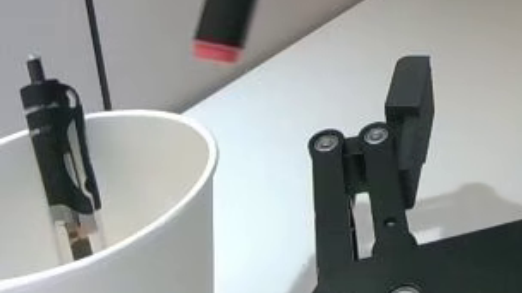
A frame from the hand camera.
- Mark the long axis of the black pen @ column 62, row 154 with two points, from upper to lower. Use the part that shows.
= column 38, row 55 and column 86, row 256
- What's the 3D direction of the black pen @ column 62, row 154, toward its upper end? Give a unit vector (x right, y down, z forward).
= x=-0.30, y=-0.95, z=-0.05
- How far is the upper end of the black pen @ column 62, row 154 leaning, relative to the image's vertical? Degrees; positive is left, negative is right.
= 14
